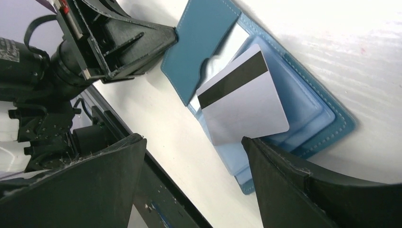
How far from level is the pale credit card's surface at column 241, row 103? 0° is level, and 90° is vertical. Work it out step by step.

Normal (right, down, forward): [-0.74, 0.15, -0.65]
Up: [-0.74, 0.18, -0.64]
Result: 2°

